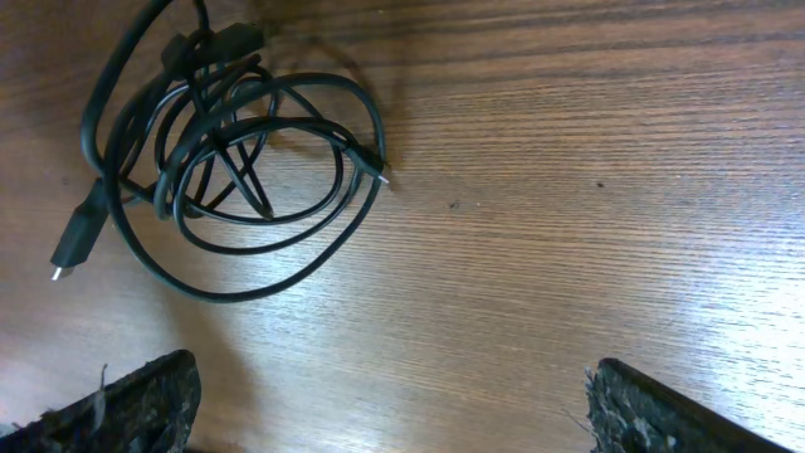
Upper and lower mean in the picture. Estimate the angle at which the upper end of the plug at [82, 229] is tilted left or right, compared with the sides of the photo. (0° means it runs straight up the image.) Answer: 27 deg right
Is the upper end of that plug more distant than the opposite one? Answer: No
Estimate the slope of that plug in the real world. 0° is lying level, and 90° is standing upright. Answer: 26 deg
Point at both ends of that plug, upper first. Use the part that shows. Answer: [106, 181] and [55, 280]
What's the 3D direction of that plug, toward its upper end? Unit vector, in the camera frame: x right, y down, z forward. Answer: (0.51, -0.86, -0.08)
